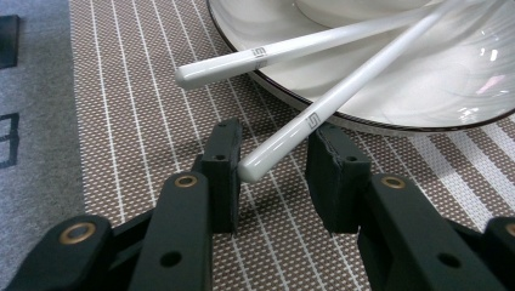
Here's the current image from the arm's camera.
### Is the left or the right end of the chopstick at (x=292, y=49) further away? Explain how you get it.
Ends: left (x=175, y=79); right (x=433, y=12)
Axis, right to left (right, down, forward): x=-0.88, y=0.34, z=-0.34
Result: Right

